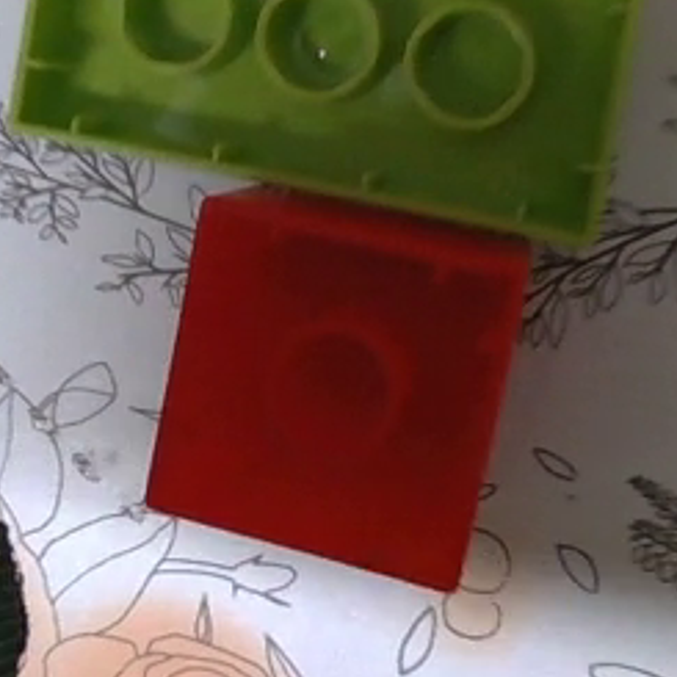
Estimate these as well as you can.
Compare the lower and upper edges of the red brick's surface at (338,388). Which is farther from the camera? the lower edge
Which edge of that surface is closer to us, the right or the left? the right edge
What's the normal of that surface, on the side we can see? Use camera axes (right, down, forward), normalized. x=-0.21, y=0.22, z=-0.95
